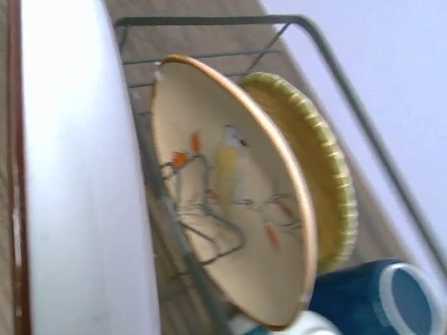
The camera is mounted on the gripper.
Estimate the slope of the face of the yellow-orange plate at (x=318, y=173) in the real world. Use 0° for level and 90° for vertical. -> 62°
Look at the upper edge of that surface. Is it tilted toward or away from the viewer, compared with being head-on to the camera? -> toward
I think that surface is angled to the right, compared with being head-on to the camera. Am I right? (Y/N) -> N
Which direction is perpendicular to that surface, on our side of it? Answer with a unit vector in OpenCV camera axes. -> (-0.86, 0.38, -0.33)
